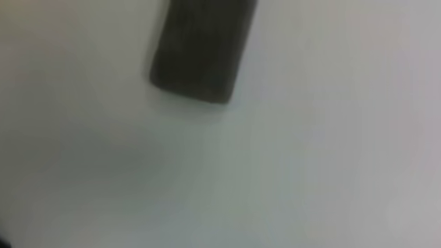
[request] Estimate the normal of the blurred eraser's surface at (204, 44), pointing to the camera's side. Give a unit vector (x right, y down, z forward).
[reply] [-0.03, -0.11, -0.99]
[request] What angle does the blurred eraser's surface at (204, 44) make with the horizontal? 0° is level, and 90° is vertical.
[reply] 1 degree.
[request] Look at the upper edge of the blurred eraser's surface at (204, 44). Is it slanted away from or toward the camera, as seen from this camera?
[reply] Away from the camera.
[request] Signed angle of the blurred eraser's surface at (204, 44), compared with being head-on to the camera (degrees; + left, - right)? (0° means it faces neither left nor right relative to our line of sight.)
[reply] 4
